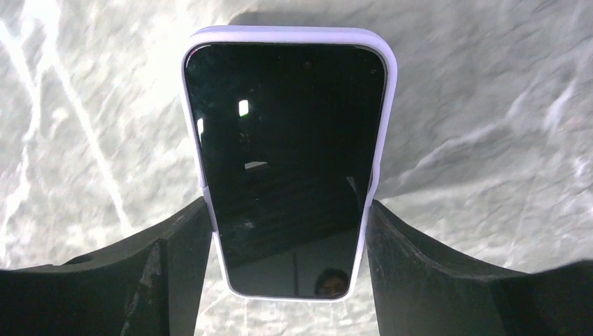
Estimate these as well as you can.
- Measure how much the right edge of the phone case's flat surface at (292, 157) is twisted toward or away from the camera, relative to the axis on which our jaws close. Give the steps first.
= Normal (right, down, forward): [-0.05, 0.54, -0.84]
Line between the fingertips: [1.00, 0.00, -0.02]
Result: Toward by 2°
